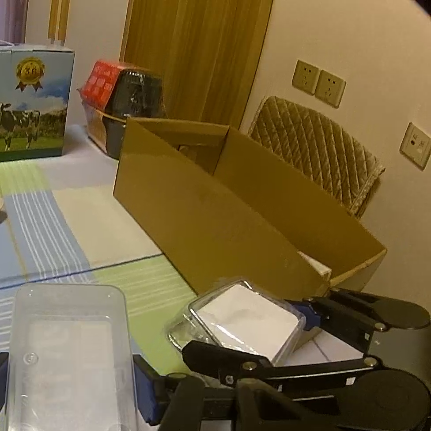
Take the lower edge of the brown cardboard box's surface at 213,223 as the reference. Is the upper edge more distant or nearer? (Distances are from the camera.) Nearer.
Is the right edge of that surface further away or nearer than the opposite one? Nearer.
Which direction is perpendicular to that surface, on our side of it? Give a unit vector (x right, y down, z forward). x=-0.70, y=0.11, z=-0.71
